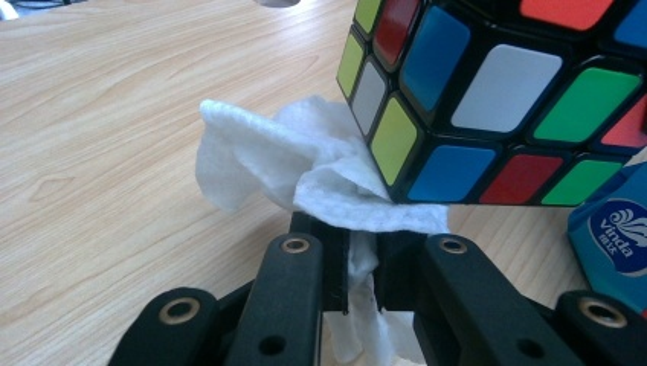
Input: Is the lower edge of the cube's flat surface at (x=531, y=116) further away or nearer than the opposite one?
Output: further away
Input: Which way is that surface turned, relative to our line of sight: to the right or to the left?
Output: to the right
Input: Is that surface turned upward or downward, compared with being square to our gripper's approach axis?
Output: downward
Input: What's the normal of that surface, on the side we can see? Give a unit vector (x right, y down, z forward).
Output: [0.16, 0.70, -0.70]
